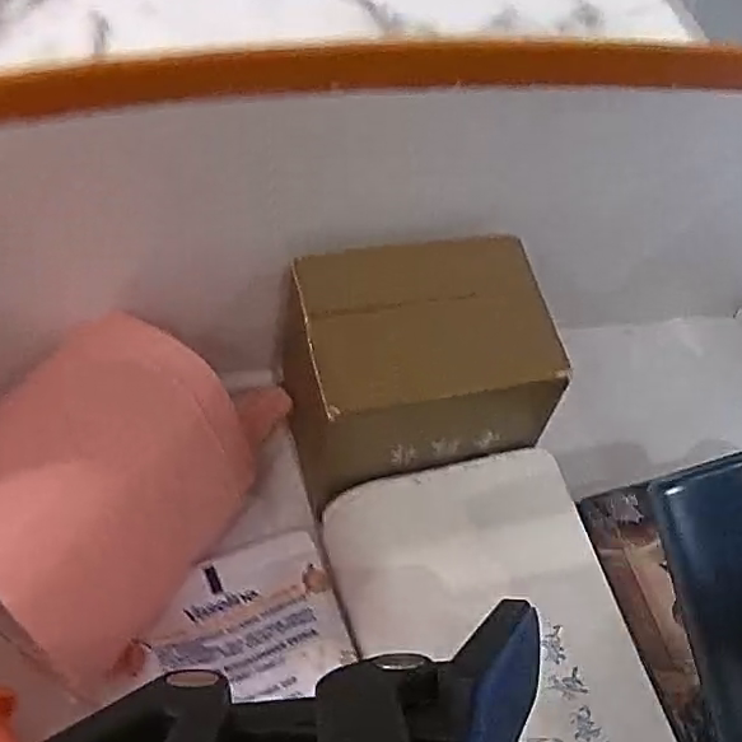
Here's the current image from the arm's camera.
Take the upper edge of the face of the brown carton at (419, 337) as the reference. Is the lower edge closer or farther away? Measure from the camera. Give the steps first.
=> Normal (right, down, forward): x=0.11, y=-0.46, z=-0.88
Result: Closer
